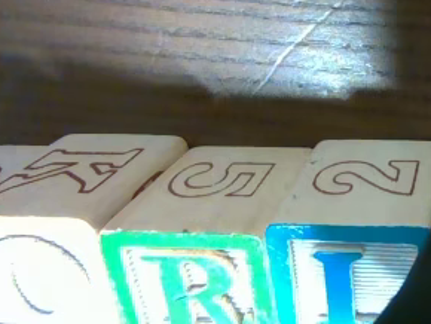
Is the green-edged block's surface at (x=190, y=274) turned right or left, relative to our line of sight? Left
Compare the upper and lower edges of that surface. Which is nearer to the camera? The upper edge
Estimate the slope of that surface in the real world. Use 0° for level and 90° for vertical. 1 degree
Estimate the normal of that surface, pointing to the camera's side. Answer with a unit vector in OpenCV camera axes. (-0.43, 0.48, -0.77)
